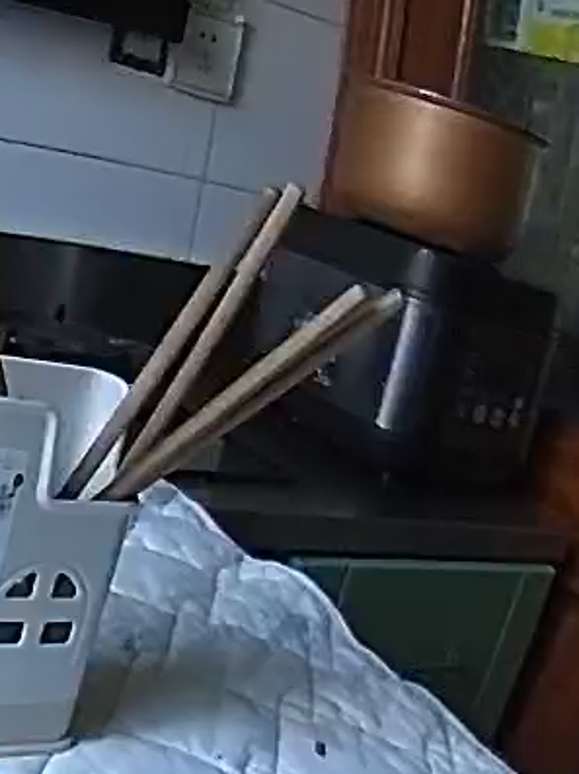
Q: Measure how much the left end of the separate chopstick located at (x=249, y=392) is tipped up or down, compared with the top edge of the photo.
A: 37° down
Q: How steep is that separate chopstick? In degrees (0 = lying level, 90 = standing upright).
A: 52°
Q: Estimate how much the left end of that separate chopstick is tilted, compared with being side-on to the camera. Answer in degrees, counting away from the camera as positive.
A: 15
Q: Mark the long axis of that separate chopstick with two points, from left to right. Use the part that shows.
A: (x=104, y=499) and (x=391, y=285)
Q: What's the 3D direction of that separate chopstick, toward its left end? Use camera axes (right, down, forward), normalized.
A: (-0.79, 0.57, 0.22)
